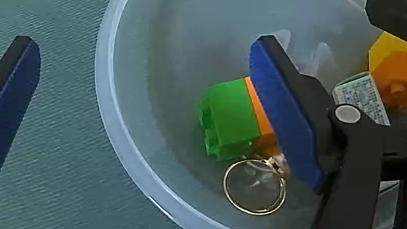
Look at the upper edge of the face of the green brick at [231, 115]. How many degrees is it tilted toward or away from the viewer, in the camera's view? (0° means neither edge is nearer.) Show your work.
Normal (right, down, forward): (-0.02, -0.30, -0.95)
Result: away by 17°
